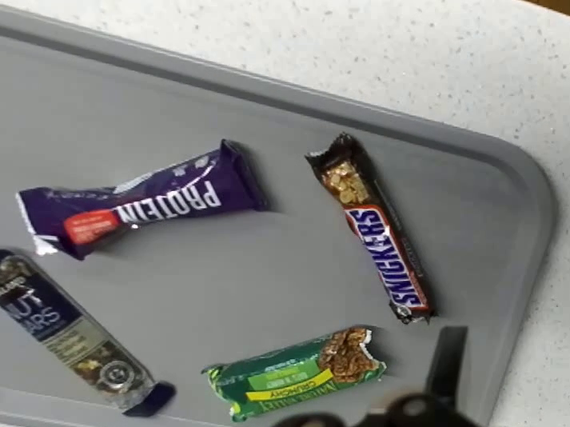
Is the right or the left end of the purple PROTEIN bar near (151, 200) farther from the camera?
Left.

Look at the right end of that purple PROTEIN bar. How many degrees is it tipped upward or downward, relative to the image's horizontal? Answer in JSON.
{"direction": "up", "degrees": 16}

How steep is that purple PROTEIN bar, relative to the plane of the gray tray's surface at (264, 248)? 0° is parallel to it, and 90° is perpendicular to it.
7°.

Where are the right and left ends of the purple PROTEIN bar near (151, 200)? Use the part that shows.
(255, 171) and (29, 234)

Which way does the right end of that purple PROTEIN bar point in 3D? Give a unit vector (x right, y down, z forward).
[0.92, -0.30, -0.27]

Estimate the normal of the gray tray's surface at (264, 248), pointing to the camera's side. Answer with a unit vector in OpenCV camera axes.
[-0.28, 0.35, -0.89]

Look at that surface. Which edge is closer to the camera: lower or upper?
Upper.

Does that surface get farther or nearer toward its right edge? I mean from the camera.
Nearer.

